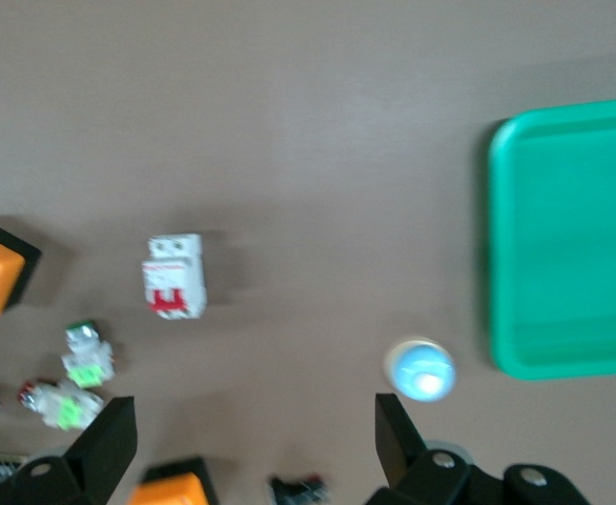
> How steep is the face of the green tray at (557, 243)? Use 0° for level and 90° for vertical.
0 deg
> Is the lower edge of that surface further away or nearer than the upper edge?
further away
